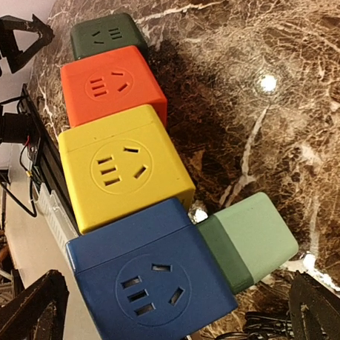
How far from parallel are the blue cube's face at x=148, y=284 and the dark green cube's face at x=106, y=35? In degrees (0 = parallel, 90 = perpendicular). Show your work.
Normal (right, down, forward): [0.03, -0.44, -0.90]
Other normal: [0.04, -0.40, -0.91]
Result: 2°
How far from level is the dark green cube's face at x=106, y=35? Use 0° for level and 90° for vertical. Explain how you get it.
Normal (right, down, forward): [0.04, -0.40, -0.91]
Up: [-0.69, -0.01, -0.72]
Result: 51°
